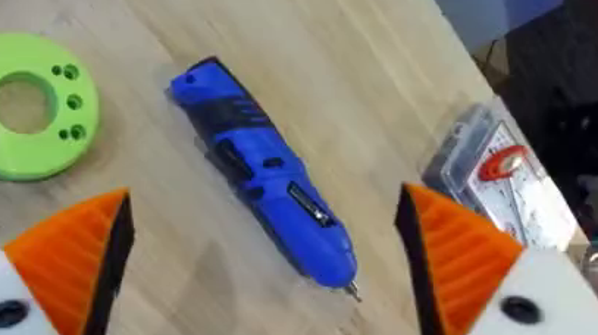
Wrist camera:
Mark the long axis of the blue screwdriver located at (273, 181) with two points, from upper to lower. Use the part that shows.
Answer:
(194, 64) and (354, 302)
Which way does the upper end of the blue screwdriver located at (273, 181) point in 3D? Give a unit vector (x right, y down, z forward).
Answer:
x=-0.53, y=-0.81, z=-0.25
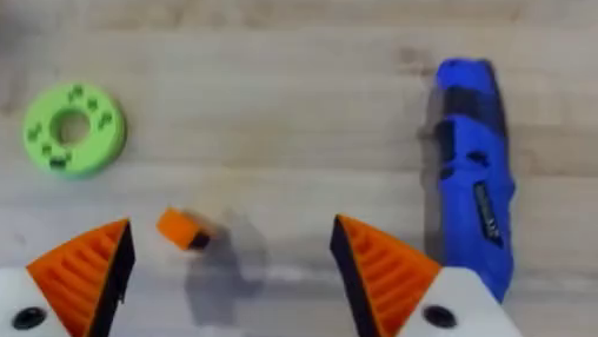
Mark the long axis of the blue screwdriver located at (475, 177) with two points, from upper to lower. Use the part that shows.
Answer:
(467, 55) and (482, 300)
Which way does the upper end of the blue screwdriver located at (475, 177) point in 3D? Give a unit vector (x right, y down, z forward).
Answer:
x=0.03, y=-0.96, z=0.29
